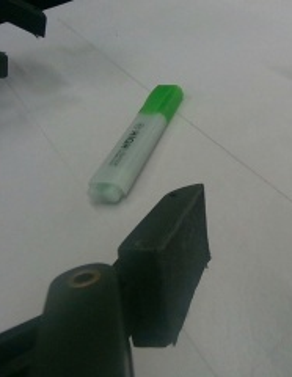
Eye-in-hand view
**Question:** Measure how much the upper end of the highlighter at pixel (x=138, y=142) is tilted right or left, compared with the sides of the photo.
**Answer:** right by 33 degrees

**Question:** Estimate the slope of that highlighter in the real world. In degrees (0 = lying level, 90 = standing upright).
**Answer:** 1 degree

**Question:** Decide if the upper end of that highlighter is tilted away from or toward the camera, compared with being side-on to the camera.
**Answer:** away from the camera

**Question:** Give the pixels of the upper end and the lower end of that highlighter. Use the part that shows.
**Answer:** (x=176, y=84) and (x=99, y=202)

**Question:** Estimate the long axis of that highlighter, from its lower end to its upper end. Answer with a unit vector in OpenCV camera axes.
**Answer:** (0.39, -0.75, 0.54)

